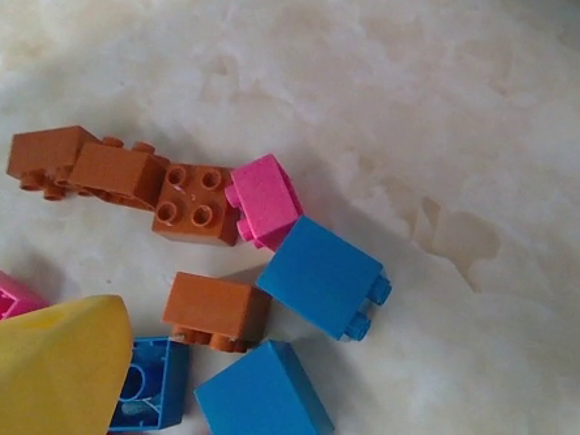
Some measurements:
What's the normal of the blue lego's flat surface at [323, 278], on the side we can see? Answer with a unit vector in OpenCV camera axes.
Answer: x=-0.22, y=-0.26, z=-0.94
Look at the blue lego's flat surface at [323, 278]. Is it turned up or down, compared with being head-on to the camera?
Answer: up
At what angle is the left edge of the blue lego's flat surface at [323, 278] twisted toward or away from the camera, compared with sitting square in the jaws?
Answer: 5° away
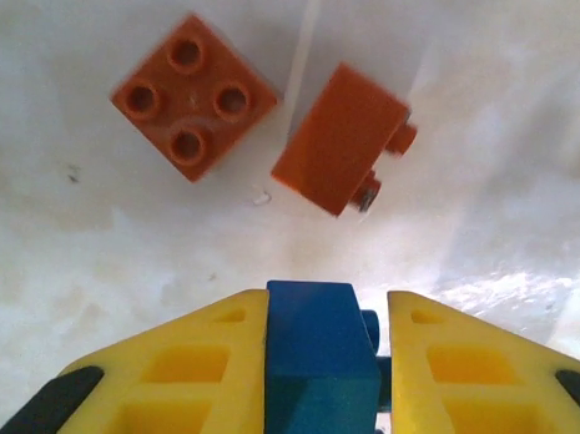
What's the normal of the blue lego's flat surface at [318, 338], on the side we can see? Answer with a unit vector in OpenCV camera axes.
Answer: x=0.10, y=-0.89, z=-0.45
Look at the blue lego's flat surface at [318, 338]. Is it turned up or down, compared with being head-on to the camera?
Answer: up
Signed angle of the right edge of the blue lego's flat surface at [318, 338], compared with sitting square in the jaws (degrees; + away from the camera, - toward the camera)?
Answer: 7
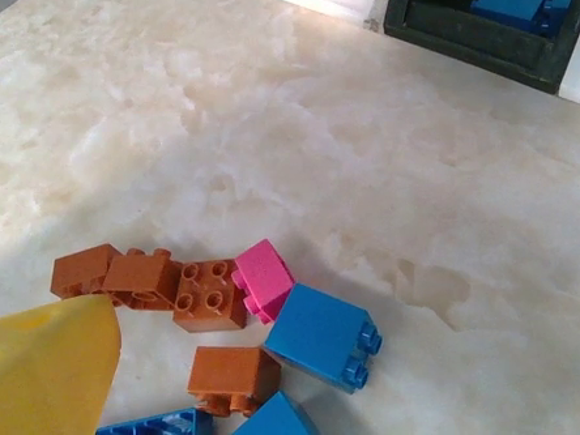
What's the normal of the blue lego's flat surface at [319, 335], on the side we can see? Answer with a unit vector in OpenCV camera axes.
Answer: x=-0.29, y=-0.47, z=-0.83
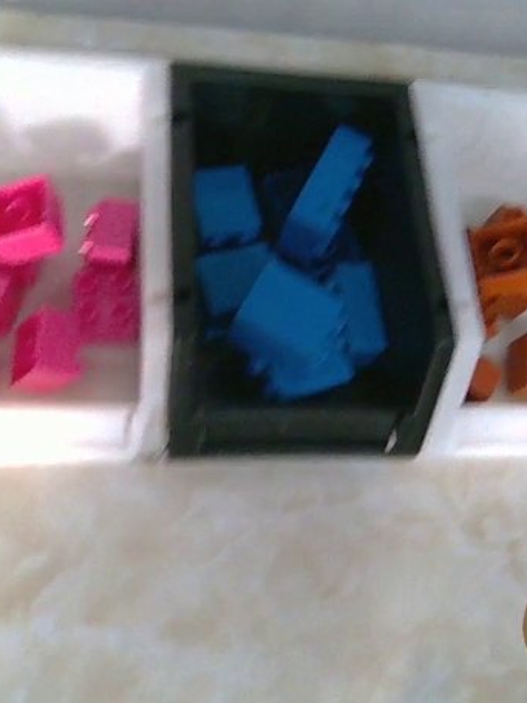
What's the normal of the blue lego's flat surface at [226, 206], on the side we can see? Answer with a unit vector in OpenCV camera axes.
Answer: x=0.22, y=-0.37, z=-0.90
